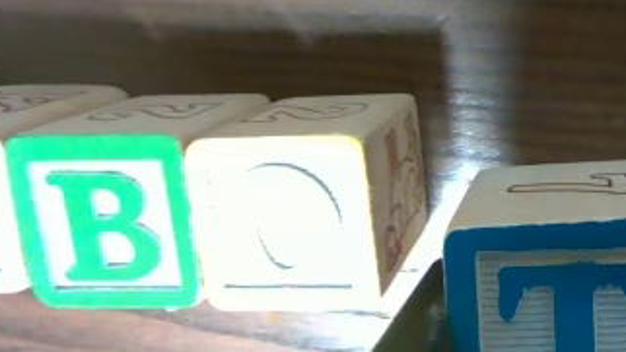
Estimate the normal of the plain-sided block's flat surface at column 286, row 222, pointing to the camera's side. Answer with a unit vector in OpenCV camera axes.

[-0.40, 0.32, -0.86]

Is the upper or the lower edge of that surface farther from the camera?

lower

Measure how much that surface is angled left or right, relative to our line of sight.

left by 27 deg

